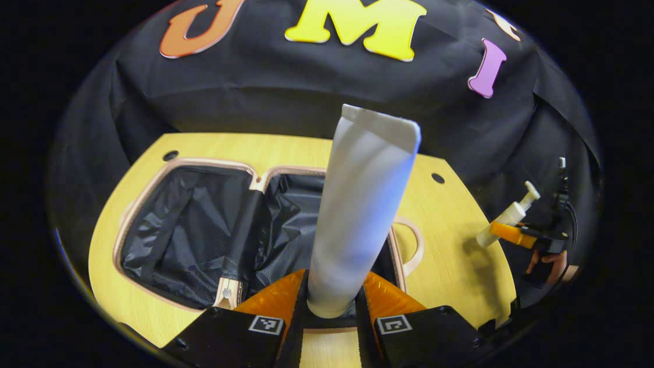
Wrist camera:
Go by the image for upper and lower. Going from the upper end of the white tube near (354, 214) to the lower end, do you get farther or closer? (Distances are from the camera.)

farther

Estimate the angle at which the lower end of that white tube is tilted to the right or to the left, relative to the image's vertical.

16° to the left

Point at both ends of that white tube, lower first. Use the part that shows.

(321, 317) and (380, 110)

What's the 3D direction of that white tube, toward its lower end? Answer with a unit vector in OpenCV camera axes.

x=-0.15, y=0.94, z=0.32

